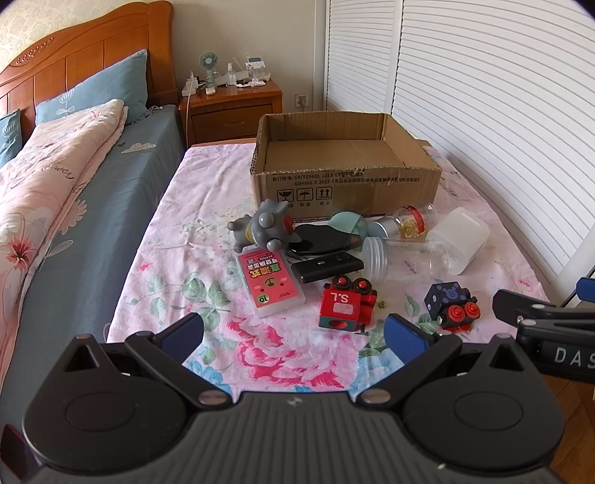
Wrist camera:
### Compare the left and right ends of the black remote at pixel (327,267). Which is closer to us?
left

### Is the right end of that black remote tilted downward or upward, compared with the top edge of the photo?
up

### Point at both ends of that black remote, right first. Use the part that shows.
(362,258) and (292,275)

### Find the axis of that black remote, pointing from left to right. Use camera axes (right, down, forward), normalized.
(0.97, -0.21, 0.15)

